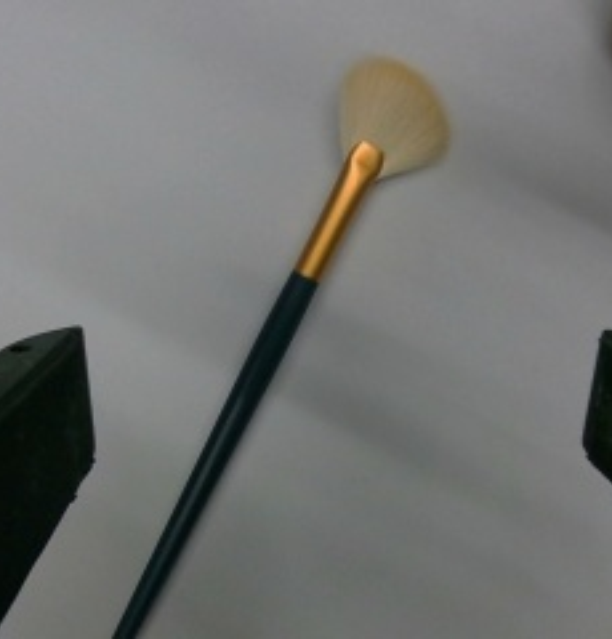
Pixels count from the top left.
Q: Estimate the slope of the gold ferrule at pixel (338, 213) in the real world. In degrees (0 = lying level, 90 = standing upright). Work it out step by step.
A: Ends: lower (305, 277); upper (372, 145)
Axis, upper to lower (right, down, forward): [-0.46, 0.89, 0.03]
Up: [0.00, 0.01, -1.00]
Result: 1 degree
